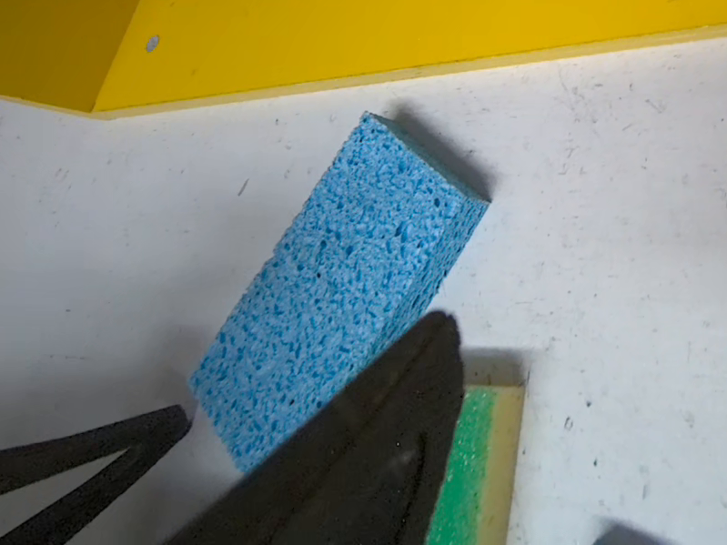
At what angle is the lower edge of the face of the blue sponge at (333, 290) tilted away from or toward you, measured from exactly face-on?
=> Toward me by 8°
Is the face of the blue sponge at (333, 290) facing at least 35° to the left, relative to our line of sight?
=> Yes
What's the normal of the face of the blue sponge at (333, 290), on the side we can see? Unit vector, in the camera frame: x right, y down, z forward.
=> (-0.74, -0.10, -0.67)
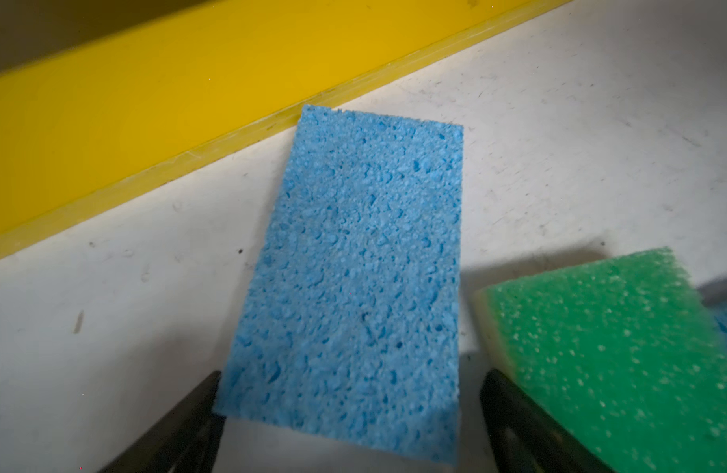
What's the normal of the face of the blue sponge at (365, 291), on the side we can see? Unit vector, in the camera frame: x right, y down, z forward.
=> (0.04, -0.35, -0.93)
